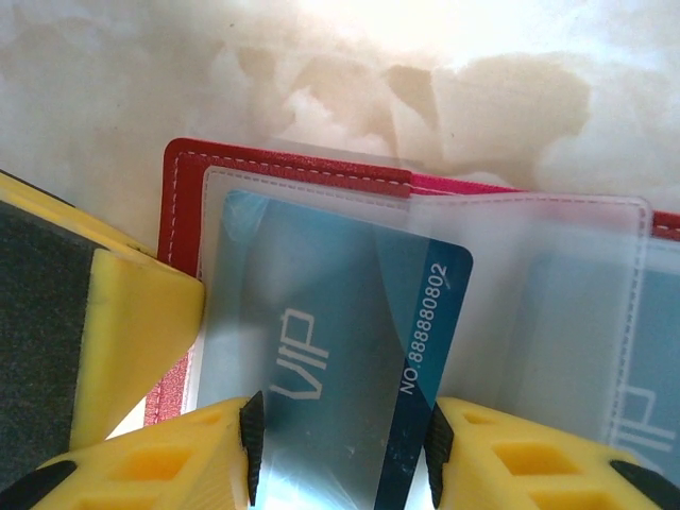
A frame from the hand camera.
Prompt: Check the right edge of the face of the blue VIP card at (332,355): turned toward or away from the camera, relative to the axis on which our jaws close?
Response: toward

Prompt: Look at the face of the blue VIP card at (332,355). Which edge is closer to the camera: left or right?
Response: right

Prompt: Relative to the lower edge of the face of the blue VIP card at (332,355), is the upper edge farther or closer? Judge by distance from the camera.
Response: closer

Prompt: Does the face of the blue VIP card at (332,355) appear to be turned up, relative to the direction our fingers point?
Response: yes

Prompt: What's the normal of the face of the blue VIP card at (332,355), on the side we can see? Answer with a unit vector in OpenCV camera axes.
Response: (-0.34, 0.11, -0.93)

